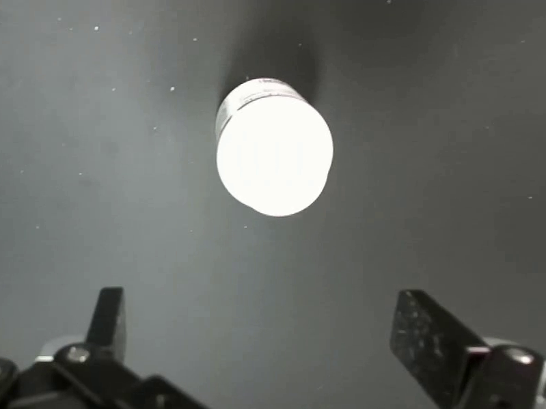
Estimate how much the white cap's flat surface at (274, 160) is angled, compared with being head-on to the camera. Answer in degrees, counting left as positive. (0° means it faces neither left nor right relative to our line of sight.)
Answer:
-7
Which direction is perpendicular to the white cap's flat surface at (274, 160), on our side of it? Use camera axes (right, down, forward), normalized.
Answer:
(0.11, 0.00, -0.99)
